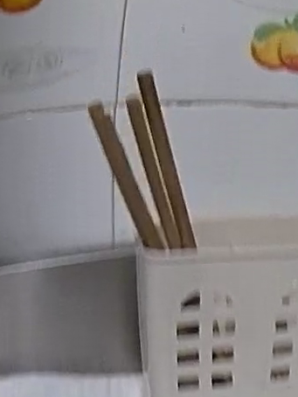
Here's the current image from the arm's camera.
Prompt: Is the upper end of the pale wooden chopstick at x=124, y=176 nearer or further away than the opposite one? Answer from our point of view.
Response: nearer

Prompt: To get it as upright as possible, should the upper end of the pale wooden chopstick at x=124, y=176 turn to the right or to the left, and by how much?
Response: turn it right by 21 deg

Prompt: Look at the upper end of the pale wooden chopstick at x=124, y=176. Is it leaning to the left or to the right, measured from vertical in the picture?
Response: left

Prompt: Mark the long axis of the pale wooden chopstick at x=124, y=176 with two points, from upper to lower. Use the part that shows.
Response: x=94, y=101 and x=156, y=252

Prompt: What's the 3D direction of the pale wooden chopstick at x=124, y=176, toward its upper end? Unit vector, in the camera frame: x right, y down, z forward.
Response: [-0.33, -0.77, -0.54]

